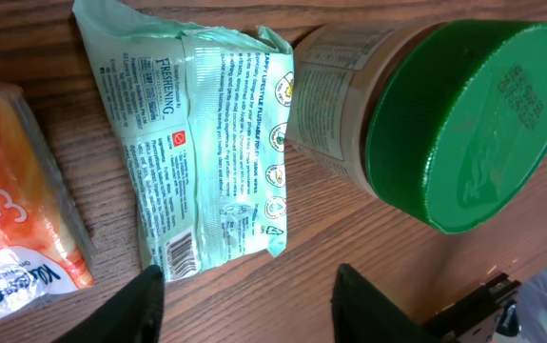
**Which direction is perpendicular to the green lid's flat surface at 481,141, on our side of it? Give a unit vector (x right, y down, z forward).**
[0.49, 0.38, -0.79]

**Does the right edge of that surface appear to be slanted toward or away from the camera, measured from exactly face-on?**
away

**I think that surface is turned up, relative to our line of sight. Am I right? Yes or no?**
no

